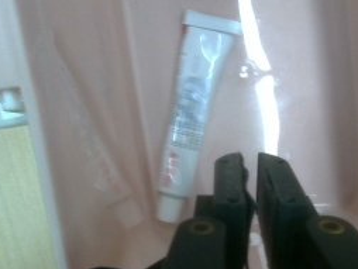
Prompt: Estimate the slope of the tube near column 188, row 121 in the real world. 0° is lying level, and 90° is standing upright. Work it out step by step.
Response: Ends: lower column 168, row 222; upper column 210, row 13
Axis, upper to lower (right, down, forward): (-0.20, 0.98, 0.07)
Up: (-0.06, 0.07, -1.00)
Result: 1 deg

